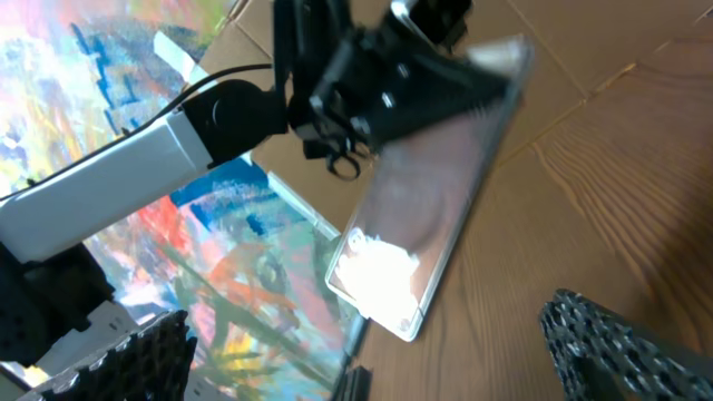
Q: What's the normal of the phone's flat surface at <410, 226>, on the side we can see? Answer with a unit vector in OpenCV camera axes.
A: [-0.69, -0.34, -0.64]
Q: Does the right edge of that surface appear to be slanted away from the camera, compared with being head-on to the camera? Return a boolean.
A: false
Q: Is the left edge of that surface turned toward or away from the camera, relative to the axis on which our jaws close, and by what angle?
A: away by 44 degrees
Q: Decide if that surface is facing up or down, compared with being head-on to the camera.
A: up
